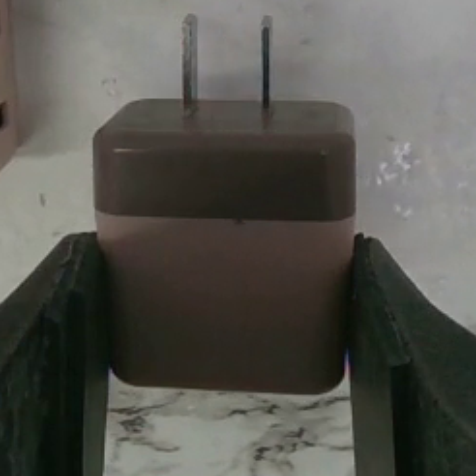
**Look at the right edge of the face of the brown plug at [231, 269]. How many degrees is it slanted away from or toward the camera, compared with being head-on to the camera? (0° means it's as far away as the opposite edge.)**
6 degrees toward

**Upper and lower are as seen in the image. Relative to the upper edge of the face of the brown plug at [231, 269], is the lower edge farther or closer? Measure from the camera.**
Farther

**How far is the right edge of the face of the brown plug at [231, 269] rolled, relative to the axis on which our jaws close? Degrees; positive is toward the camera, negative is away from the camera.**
3

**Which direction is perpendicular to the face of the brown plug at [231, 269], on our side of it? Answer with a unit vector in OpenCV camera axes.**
[-0.09, 0.34, -0.93]

